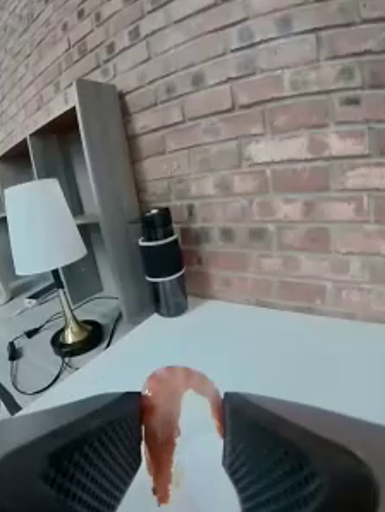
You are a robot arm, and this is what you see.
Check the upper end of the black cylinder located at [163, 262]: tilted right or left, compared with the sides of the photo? left
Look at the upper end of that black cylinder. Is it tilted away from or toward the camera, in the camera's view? toward
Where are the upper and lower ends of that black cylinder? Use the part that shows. [153, 208] and [172, 316]
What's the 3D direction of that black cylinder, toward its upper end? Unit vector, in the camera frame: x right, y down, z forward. (-0.13, -0.95, -0.29)
